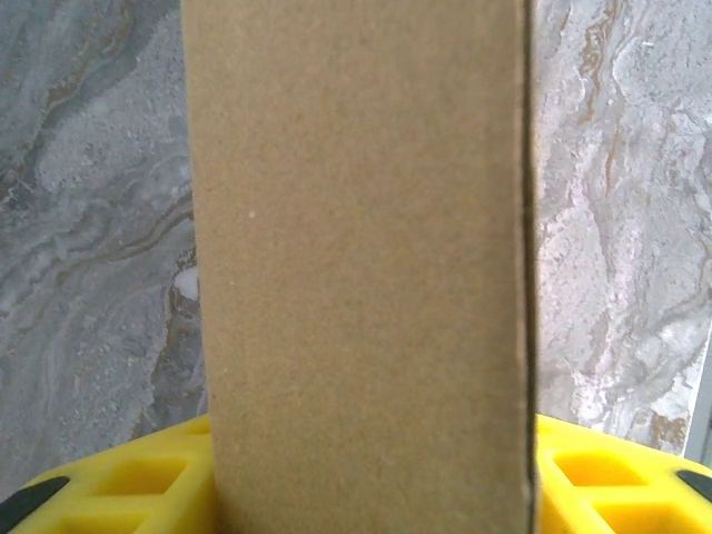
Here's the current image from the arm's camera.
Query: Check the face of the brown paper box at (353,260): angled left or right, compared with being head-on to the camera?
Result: left
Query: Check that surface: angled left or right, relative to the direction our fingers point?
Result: left
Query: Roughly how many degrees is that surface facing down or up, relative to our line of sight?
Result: 6° down
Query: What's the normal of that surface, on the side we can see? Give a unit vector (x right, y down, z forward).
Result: x=-0.17, y=0.12, z=-0.98
